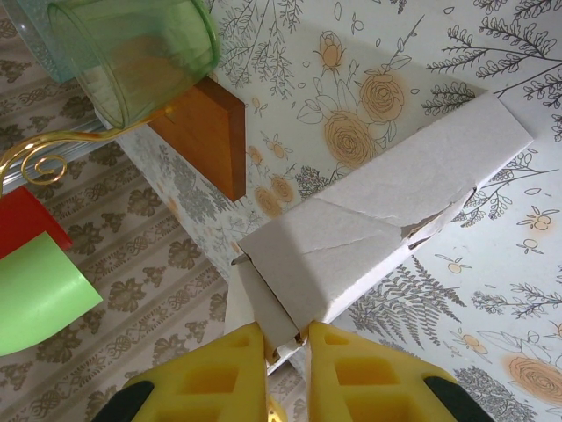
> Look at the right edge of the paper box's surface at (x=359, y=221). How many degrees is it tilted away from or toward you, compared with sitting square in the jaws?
7 degrees away.
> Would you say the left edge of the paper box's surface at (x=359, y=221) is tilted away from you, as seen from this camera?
No.
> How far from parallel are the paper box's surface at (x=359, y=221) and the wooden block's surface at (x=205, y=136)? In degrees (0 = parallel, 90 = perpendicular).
84 degrees.
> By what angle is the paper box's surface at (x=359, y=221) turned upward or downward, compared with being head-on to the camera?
25 degrees up.
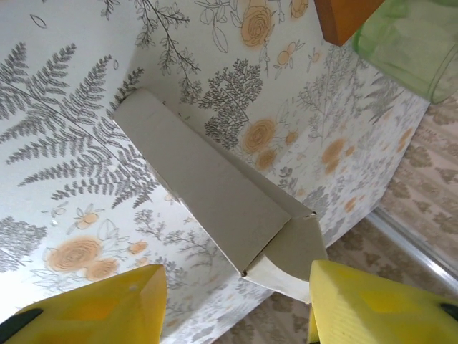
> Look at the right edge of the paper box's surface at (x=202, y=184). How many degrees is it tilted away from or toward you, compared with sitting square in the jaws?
23 degrees toward.
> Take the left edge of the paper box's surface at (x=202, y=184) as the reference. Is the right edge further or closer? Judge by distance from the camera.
Closer.
